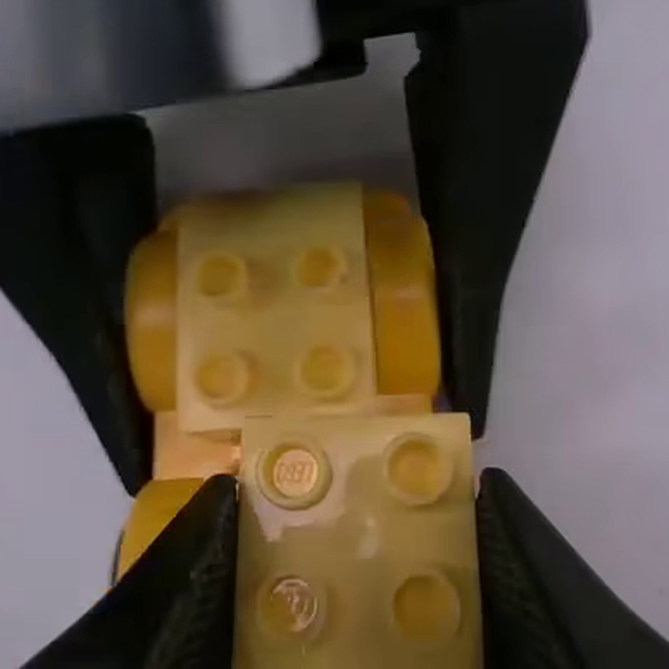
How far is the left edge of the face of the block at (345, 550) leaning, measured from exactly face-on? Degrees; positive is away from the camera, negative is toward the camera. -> 3
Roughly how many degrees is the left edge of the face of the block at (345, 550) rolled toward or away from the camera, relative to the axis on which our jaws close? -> away by 1 degree
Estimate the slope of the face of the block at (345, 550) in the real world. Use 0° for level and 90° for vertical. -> 4 degrees
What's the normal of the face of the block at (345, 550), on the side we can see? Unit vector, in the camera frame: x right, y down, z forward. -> x=-0.06, y=-0.30, z=-0.95
